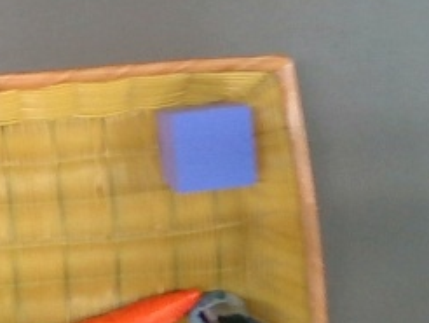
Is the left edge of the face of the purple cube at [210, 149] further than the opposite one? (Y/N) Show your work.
Normal (right, down, forward): [0.25, 0.09, -0.96]
Result: N
